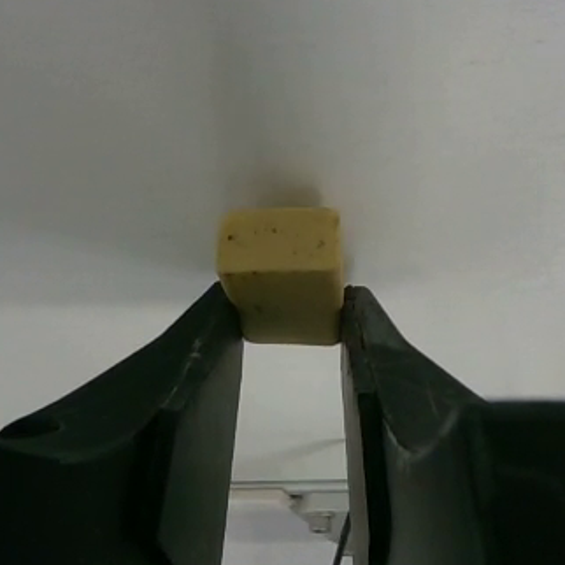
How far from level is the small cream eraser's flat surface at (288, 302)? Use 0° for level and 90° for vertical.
5 degrees.

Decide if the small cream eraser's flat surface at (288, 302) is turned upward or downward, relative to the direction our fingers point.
Down.

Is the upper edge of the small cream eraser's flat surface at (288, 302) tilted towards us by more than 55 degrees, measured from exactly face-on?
Yes.

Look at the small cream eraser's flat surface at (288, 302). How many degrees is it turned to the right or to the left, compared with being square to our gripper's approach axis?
1 degree left.

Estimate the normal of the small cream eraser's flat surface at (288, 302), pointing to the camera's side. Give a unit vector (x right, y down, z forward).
(-0.04, 0.91, -0.42)

